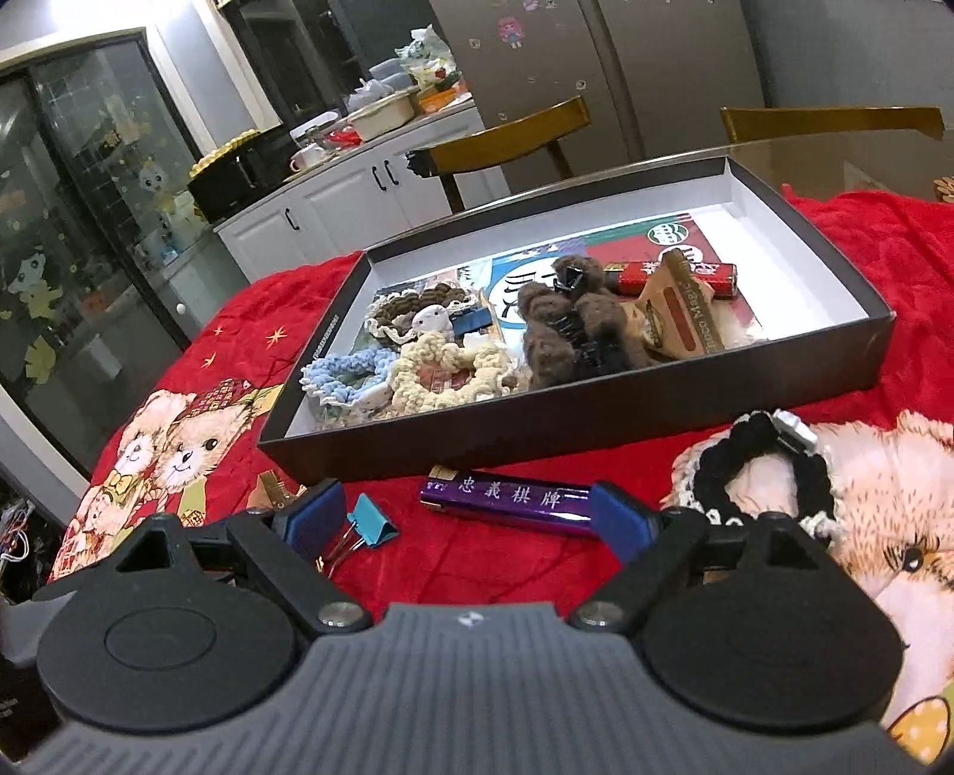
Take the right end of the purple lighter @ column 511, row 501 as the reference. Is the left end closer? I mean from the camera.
Nope.
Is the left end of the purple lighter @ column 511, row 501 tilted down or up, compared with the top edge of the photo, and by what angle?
Up by 9°.
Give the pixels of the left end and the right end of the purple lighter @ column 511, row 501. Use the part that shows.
column 421, row 486 and column 601, row 513
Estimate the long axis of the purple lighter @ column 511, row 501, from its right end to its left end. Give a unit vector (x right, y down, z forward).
x=-0.86, y=-0.02, z=0.51
